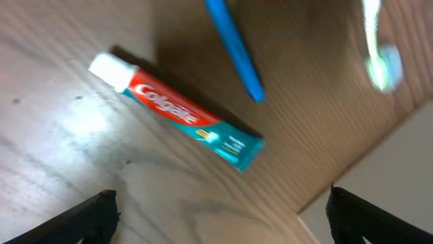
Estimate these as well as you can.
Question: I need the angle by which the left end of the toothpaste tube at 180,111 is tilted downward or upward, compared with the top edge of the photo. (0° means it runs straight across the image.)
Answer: 33° upward

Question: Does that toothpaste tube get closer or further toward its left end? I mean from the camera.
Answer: closer

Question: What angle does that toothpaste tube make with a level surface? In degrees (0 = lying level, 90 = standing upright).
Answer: 4°

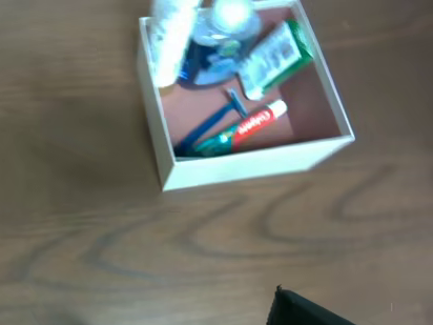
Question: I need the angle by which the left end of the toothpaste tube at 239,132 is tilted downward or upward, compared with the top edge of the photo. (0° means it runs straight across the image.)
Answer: 31° downward

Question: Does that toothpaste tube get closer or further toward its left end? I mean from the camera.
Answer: closer

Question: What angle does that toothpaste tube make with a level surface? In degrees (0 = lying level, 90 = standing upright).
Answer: 5°

